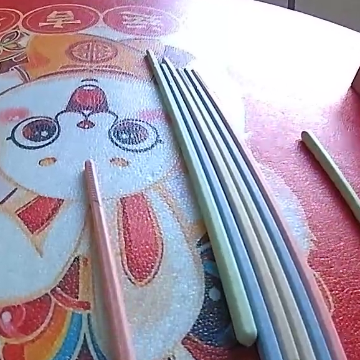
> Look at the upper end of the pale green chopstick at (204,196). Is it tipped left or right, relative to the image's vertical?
Left.
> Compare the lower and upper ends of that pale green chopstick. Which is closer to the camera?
Lower.
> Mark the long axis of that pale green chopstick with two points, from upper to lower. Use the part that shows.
(147,51) and (249,345)
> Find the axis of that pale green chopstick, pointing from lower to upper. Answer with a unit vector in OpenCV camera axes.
x=-0.21, y=-0.70, z=0.68
